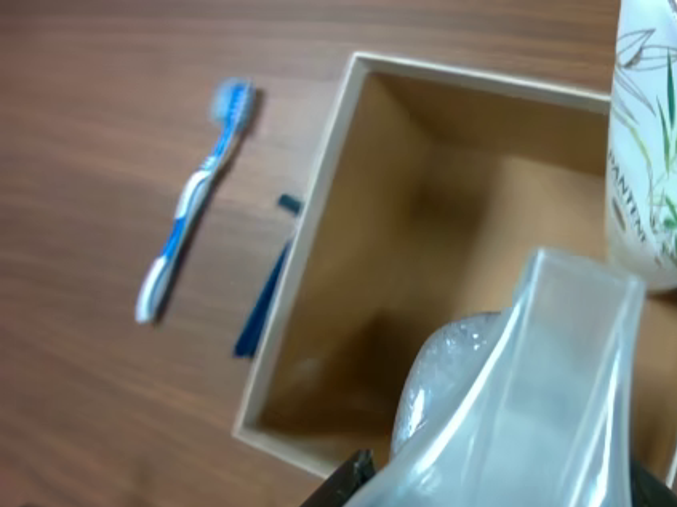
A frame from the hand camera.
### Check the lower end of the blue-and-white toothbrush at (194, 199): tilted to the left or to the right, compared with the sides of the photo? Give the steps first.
Ends: lower (137, 321); upper (249, 82)
Result: Left

